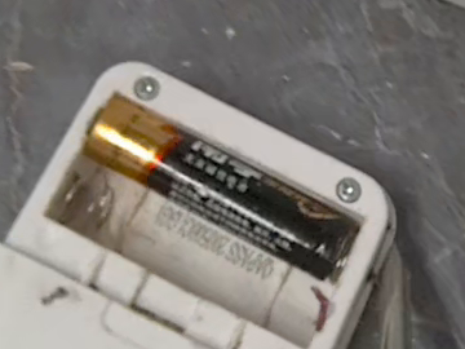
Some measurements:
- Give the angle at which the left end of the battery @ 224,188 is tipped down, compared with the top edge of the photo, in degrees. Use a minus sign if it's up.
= -29
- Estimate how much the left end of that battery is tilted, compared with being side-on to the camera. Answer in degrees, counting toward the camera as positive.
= -9
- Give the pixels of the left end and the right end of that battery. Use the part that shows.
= 94,116 and 346,255
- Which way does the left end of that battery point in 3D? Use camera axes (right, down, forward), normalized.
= [-0.87, -0.46, 0.16]
